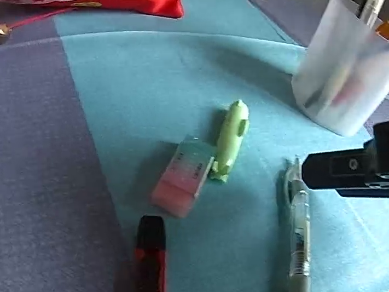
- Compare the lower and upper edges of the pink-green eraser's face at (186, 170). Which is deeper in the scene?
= The upper edge
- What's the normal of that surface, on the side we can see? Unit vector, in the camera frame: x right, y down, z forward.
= (0.24, -0.68, -0.70)
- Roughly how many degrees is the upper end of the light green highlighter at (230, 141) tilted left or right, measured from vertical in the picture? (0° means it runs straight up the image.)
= Right by 17°
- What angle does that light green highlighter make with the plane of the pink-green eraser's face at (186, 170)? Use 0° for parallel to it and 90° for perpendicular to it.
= 6°
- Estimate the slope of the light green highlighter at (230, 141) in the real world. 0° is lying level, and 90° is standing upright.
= 6°
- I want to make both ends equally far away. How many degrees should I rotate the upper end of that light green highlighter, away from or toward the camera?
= Turn it toward the camera by 44°
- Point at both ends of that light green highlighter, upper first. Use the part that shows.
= (242, 100) and (217, 181)
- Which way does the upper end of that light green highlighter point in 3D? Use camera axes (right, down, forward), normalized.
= (0.29, -0.71, 0.65)
